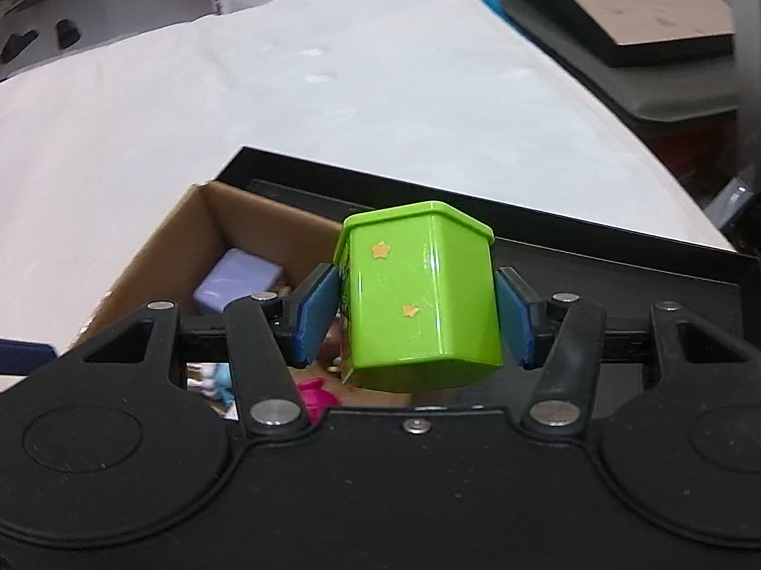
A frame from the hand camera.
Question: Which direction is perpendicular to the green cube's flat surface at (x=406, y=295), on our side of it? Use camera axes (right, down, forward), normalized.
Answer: [-0.35, -0.36, -0.87]

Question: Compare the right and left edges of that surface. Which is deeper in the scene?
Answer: The left edge

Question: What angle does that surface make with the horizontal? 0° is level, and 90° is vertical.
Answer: 19 degrees

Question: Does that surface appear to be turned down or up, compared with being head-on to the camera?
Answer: Up

